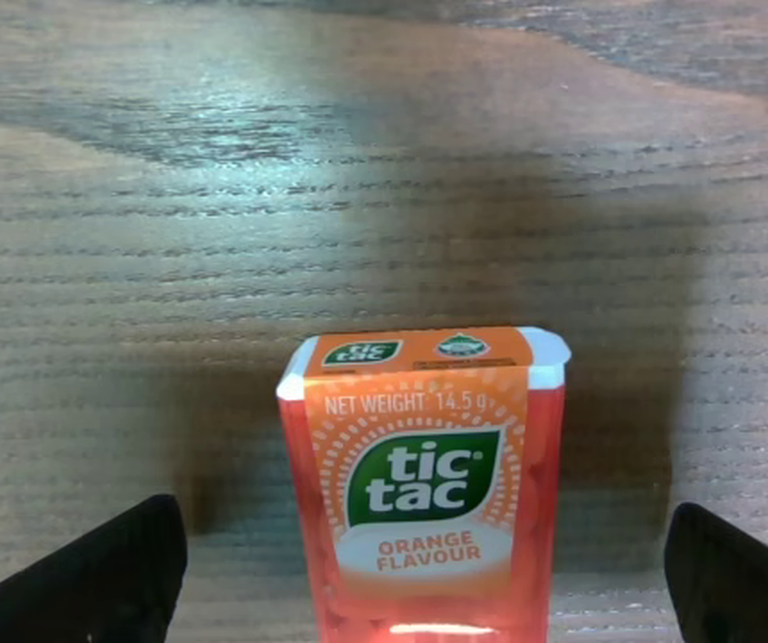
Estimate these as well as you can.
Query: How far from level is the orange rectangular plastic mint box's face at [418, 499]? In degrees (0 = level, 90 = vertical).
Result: 1°
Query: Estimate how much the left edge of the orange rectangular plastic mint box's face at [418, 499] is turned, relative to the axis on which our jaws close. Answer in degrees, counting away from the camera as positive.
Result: -4
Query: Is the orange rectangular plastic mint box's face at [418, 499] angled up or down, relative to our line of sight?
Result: down
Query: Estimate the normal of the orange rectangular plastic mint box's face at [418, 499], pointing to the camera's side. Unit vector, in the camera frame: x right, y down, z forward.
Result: (-0.04, 0.33, -0.94)
